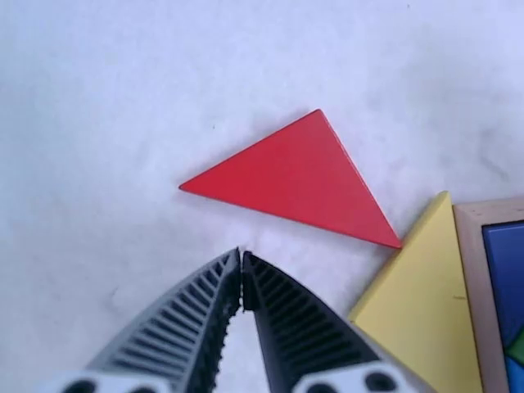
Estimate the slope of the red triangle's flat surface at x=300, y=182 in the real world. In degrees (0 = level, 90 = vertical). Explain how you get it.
Normal (right, down, forward): (0.01, -0.12, -0.99)
Up: (0.02, -0.11, -0.99)
Result: 1°

